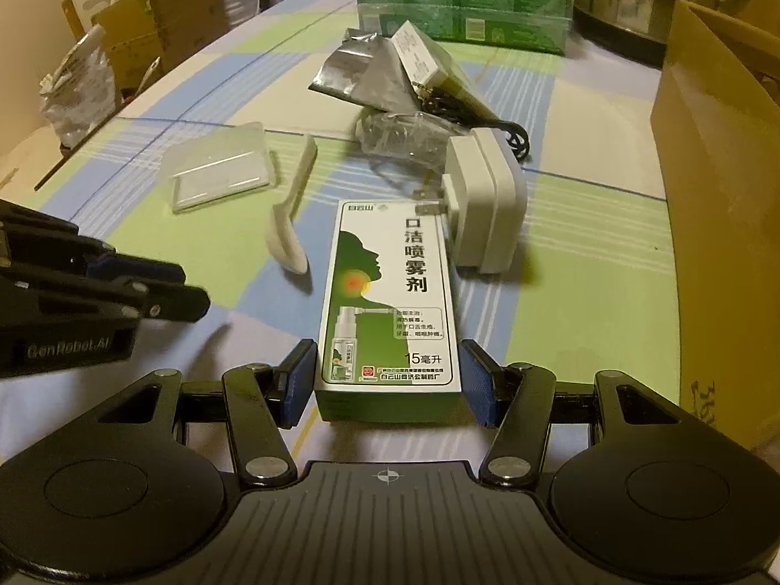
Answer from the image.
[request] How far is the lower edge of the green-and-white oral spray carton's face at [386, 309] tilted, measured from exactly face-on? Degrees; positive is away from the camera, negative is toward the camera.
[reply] -36
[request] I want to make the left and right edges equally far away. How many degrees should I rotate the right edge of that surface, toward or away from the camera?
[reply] Turn it 2° away from the camera
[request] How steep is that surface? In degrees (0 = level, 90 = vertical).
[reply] 4°
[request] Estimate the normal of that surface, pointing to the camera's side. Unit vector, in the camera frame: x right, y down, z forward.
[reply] (-0.02, -0.62, -0.78)
